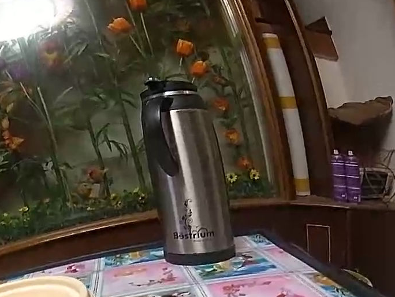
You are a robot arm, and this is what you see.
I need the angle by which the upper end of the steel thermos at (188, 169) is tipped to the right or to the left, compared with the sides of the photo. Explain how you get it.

Ends: upper (170, 75); lower (199, 266)
Result: Left by 9 deg.

